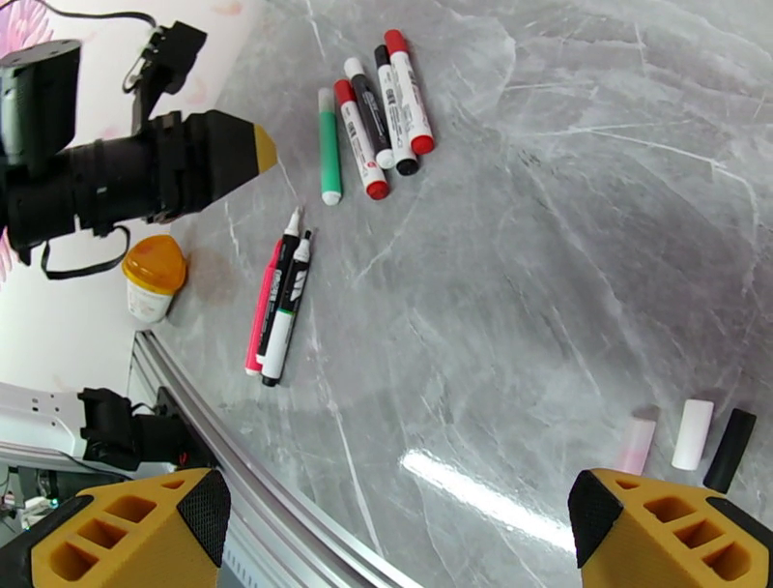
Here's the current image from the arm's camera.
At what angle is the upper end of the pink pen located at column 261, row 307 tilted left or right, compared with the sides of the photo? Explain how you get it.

Ends: upper column 278, row 239; lower column 247, row 375
Result: 13 degrees right

